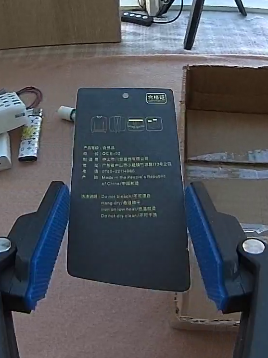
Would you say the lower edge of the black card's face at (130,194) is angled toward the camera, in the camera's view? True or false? true
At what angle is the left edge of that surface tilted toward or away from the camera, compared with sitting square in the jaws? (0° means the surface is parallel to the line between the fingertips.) away by 1 degree
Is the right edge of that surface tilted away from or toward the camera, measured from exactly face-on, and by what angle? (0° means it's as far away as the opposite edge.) 0 degrees
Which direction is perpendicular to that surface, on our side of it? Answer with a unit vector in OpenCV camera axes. x=0.02, y=-0.33, z=-0.94
